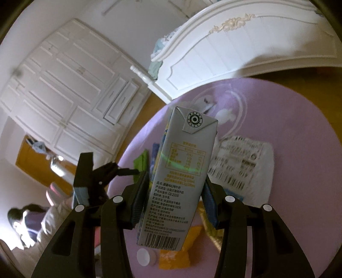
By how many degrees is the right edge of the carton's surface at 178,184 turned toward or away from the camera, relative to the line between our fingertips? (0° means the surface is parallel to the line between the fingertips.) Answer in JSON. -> {"direction": "away", "degrees": 6}
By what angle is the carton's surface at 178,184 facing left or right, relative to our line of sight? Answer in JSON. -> {"direction": "right", "degrees": 9}
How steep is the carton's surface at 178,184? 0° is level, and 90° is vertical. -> 54 degrees
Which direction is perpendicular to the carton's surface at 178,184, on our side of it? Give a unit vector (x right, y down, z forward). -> (0.10, -0.18, -0.98)
